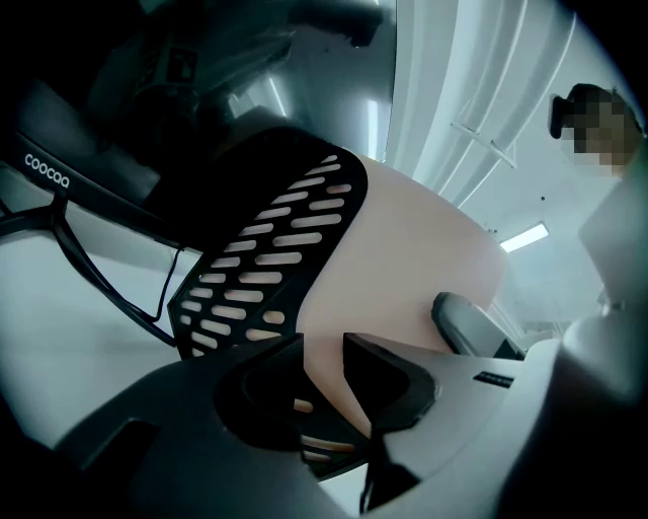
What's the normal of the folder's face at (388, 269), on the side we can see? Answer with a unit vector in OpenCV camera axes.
(-0.14, -0.30, -0.94)

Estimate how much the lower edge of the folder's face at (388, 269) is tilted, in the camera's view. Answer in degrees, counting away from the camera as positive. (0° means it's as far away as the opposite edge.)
-14

